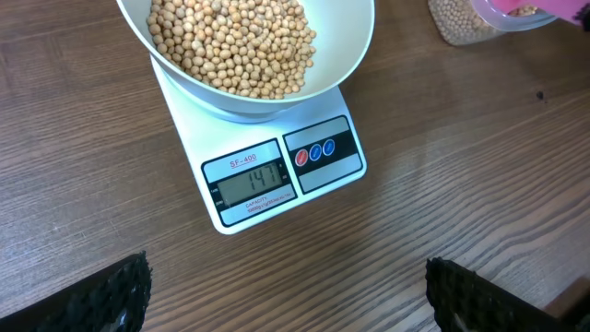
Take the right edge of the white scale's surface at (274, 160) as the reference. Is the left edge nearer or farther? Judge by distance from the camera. nearer
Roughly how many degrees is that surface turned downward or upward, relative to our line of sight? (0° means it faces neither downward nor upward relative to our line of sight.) up by 5 degrees
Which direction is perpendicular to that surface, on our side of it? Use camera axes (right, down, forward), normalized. [0.34, -0.06, -0.94]
